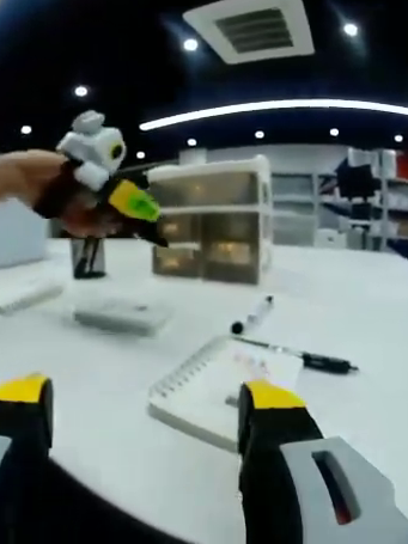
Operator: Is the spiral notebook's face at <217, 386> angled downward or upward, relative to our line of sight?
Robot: up
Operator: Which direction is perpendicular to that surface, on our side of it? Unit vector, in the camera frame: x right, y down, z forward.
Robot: (0.03, -0.97, -0.24)
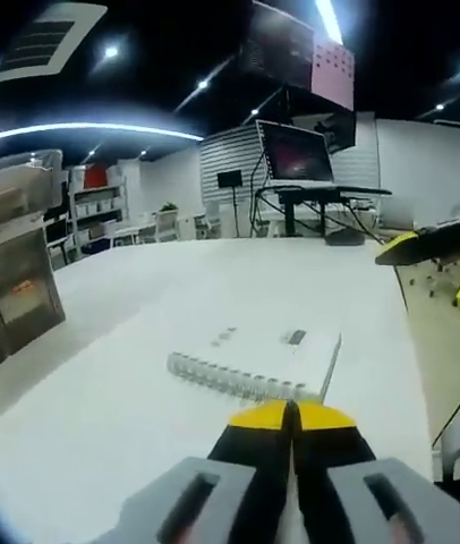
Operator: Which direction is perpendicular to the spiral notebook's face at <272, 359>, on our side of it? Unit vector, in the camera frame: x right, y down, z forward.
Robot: (-0.11, -0.96, -0.26)
